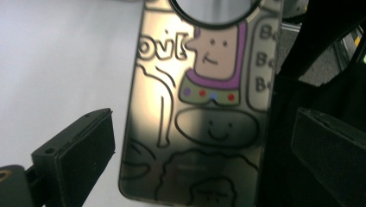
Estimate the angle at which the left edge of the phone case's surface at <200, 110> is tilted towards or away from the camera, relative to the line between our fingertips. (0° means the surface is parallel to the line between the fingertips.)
Away by 3°
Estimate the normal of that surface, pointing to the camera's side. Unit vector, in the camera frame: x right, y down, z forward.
x=-0.05, y=-0.01, z=-1.00
